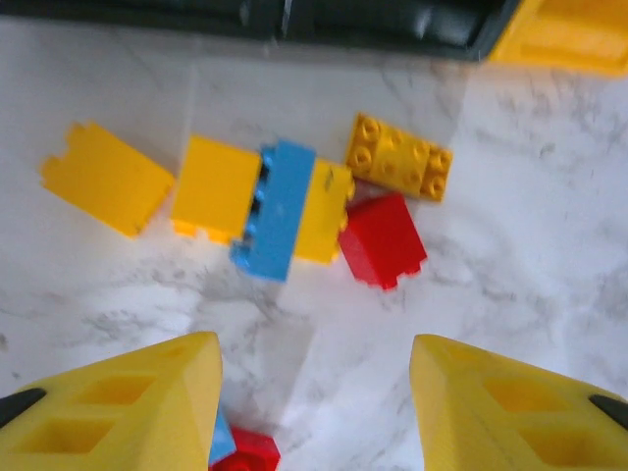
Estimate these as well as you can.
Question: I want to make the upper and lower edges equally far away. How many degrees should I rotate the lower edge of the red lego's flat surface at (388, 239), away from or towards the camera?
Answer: turn it towards the camera by 2 degrees

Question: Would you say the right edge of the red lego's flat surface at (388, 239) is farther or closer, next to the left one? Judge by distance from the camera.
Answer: farther

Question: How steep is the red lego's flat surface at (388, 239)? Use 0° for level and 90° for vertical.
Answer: 0 degrees

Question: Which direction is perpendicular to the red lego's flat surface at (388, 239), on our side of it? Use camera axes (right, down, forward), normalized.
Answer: [0.33, 0.03, -0.94]

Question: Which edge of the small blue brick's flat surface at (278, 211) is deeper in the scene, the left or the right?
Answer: right

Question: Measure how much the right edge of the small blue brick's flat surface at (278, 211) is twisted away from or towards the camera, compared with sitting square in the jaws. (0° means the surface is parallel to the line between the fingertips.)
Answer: away by 19 degrees

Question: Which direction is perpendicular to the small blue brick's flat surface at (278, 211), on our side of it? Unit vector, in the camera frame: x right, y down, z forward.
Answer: [0.31, 0.02, -0.95]

